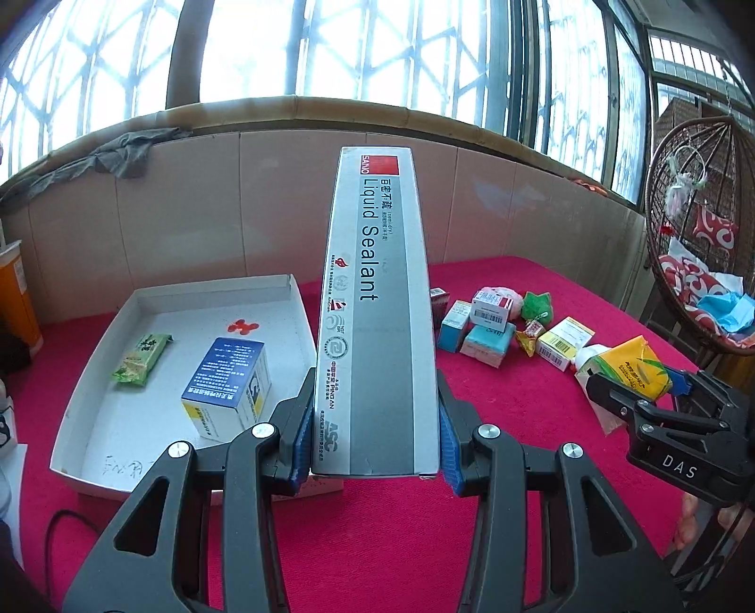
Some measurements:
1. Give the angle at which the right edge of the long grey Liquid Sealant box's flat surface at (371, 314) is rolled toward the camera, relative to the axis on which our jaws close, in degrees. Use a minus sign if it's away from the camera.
-2
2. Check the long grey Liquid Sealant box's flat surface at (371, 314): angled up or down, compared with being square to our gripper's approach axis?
Up
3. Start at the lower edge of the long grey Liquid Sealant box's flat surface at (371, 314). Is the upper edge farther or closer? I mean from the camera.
Farther
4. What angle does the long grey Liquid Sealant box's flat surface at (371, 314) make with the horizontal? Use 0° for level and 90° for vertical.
33 degrees
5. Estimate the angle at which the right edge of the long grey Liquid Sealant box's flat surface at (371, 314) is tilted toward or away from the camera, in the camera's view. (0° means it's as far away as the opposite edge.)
Away by 3 degrees
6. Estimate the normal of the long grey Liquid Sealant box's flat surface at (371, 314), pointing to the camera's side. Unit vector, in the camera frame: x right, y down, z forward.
x=0.06, y=-0.44, z=-0.90
